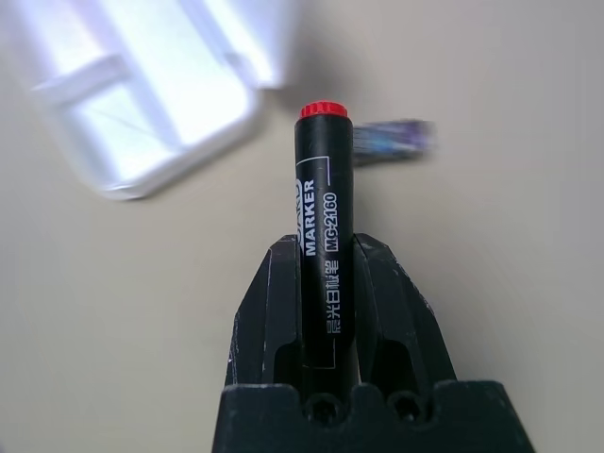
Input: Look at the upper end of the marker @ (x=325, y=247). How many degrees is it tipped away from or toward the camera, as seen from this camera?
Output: Away from the camera by 7°.
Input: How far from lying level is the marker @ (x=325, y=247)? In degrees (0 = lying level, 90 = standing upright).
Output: 1°.
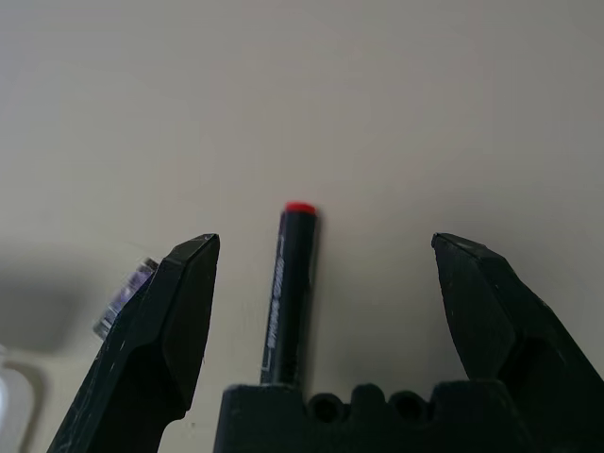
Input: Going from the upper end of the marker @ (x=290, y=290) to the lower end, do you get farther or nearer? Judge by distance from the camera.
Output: Nearer.
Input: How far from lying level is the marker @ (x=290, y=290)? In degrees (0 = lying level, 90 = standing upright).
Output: 2°.
